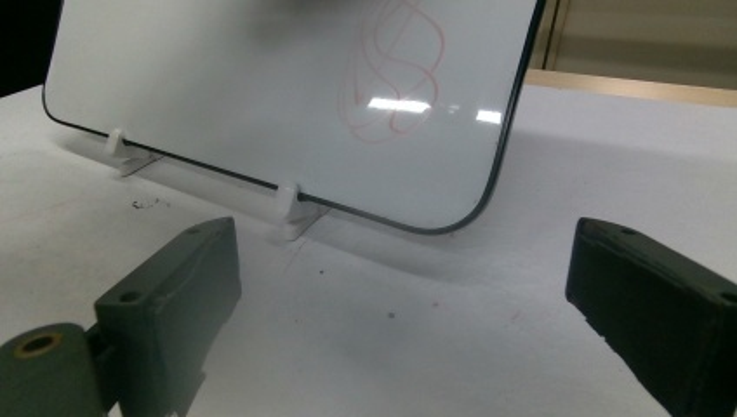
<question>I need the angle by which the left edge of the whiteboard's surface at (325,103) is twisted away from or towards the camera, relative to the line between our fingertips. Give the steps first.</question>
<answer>Normal (right, down, forward): (-0.41, -0.05, -0.91)
Line between the fingertips: (1.00, 0.01, 0.01)
Result: 25° away from the camera</answer>
